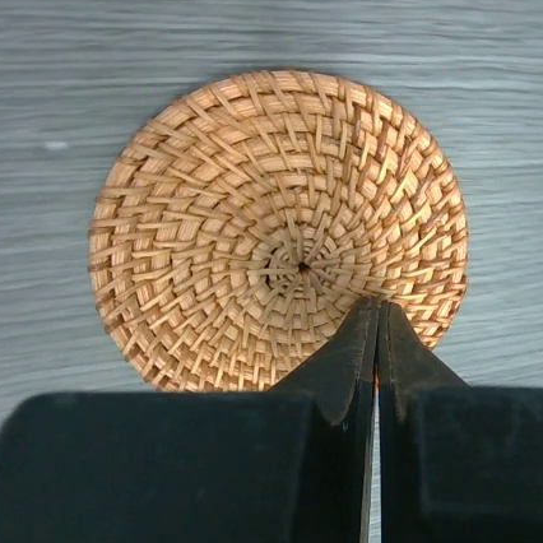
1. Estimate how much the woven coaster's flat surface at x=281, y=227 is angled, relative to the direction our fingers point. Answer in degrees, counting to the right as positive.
14
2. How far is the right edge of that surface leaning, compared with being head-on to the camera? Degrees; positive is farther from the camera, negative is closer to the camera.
1
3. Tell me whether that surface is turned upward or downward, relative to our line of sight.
down
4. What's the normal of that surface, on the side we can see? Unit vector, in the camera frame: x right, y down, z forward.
(0.00, 0.33, -0.94)
